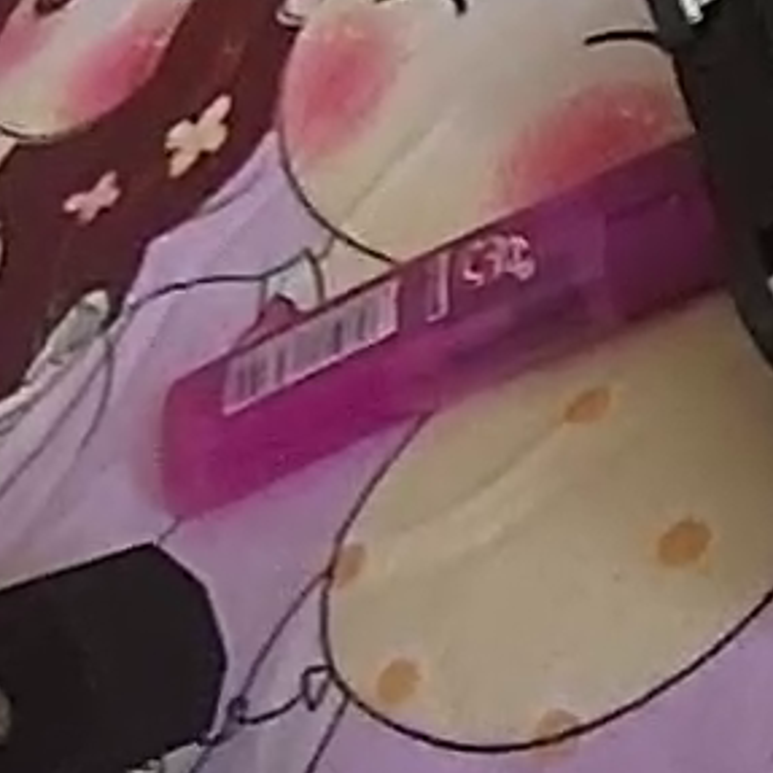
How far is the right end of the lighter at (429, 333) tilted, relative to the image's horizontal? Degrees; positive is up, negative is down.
25

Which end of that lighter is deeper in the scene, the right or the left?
left

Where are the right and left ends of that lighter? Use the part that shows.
(716, 206) and (151, 473)

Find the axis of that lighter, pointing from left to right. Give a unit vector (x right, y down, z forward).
[0.83, -0.35, -0.43]

